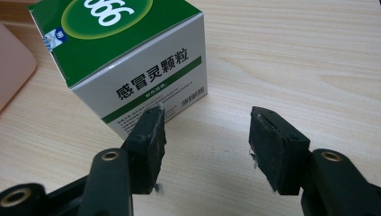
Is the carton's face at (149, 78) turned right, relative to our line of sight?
yep

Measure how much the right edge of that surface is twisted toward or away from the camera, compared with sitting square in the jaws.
away by 37°

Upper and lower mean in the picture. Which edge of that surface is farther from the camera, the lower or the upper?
lower

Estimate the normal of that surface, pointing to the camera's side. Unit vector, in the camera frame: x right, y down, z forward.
[0.60, 0.65, -0.46]

